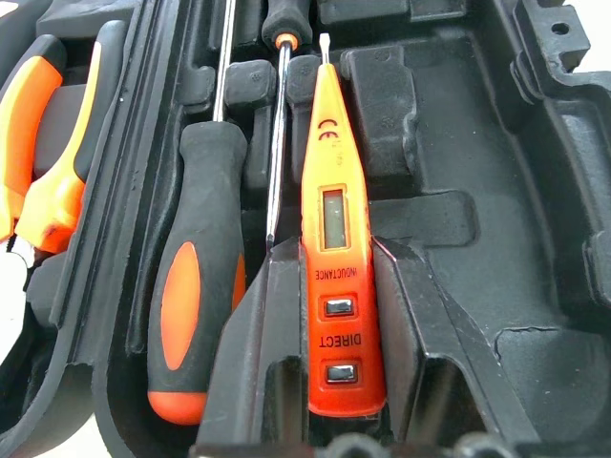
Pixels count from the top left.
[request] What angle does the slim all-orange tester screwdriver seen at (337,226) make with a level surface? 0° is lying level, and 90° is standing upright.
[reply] 4°
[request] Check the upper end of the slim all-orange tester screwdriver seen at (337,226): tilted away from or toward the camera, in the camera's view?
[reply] away
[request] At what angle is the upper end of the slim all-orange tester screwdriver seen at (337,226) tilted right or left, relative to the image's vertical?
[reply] 4° left
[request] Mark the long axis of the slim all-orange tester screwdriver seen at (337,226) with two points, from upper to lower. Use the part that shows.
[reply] (323,34) and (351,417)
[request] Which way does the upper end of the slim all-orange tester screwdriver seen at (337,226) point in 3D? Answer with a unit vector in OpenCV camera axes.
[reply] [-0.02, -0.87, 0.49]
